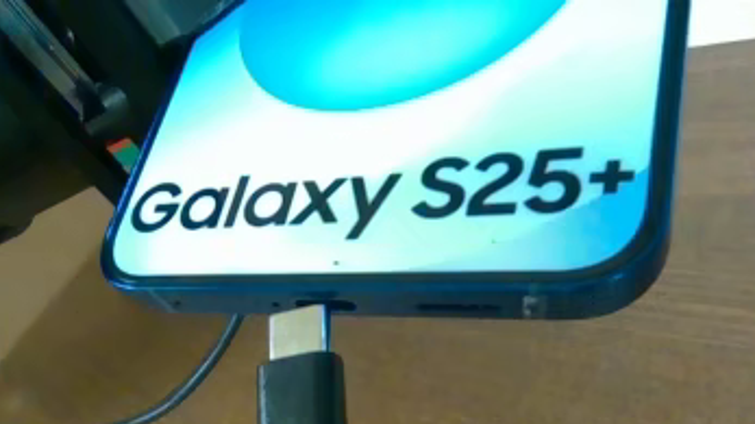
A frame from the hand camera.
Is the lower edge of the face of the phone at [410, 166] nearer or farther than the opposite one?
nearer
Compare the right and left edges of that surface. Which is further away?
left
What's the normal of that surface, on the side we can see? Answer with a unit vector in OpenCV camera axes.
(-0.33, -0.58, -0.75)
